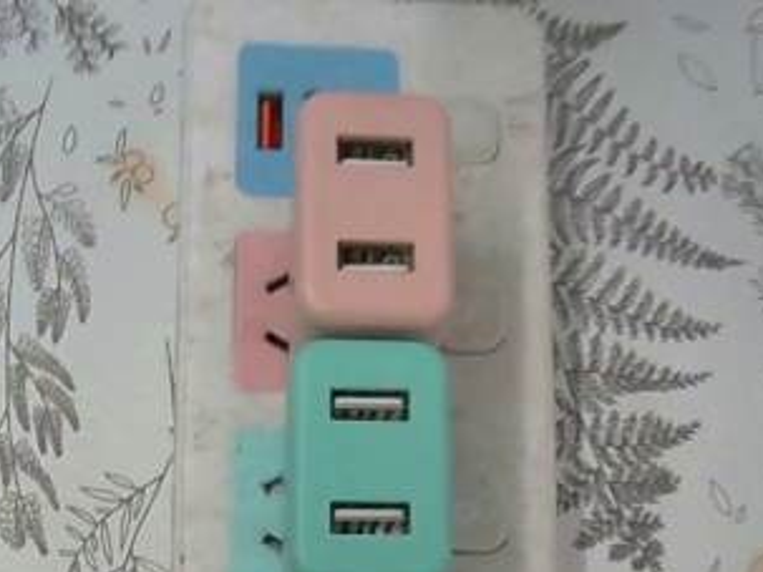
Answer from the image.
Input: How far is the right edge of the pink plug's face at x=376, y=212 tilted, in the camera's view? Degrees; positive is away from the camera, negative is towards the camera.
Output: 8
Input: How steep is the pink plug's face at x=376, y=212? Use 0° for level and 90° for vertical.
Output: 2°
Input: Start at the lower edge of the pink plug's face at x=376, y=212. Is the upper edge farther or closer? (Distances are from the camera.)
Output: farther
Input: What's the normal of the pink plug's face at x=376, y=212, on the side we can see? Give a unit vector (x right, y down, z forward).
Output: x=0.12, y=-0.40, z=-0.91
